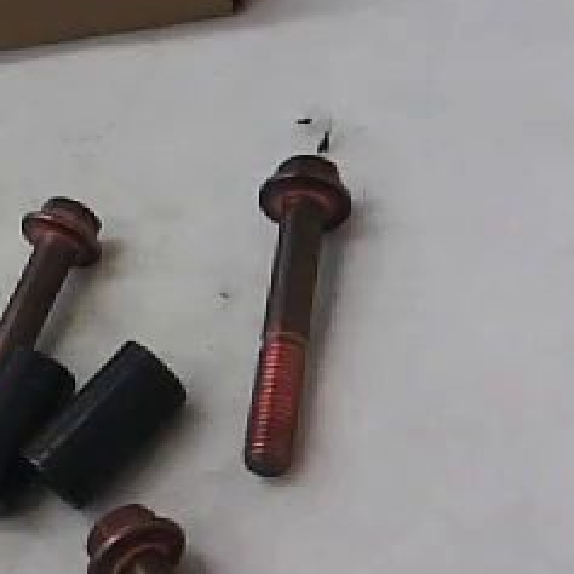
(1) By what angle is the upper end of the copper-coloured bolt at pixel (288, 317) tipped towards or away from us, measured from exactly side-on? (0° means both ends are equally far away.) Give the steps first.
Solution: Ends: upper (311, 155); lower (265, 476)
Axis, lower to upper (right, down, forward): x=0.11, y=-0.78, z=0.61
Result: 37 degrees away
